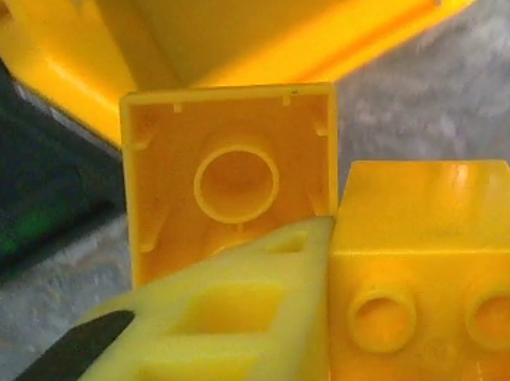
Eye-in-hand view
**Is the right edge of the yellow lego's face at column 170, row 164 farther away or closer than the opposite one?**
closer

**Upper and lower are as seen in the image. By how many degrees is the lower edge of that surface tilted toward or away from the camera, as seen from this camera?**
away by 18°

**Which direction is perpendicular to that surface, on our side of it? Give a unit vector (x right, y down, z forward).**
[-0.12, 0.35, -0.93]

